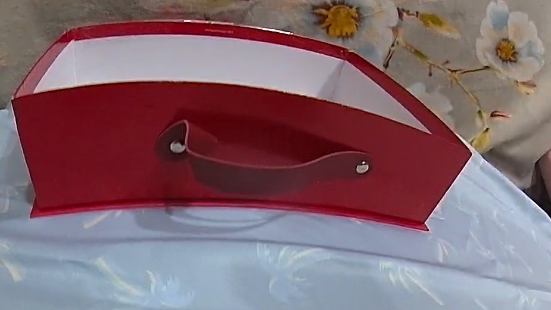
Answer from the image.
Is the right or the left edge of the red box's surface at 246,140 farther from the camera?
Right
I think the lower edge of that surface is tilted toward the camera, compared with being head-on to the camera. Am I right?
No
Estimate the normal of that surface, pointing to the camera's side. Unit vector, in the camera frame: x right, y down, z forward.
[0.26, 0.51, -0.82]
